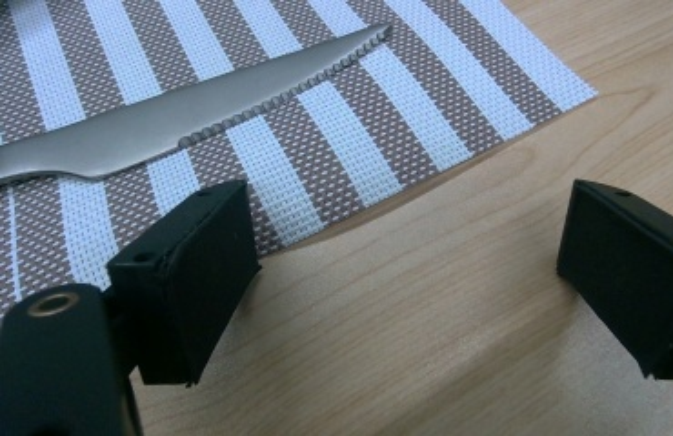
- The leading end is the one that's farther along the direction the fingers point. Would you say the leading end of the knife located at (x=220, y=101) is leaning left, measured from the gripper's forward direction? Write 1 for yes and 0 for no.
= 0
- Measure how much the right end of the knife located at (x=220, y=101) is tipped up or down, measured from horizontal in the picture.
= 21 degrees up
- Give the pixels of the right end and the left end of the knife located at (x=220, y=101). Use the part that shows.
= (x=392, y=34) and (x=1, y=185)
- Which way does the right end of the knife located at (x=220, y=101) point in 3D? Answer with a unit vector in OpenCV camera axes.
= (0.90, -0.43, 0.09)
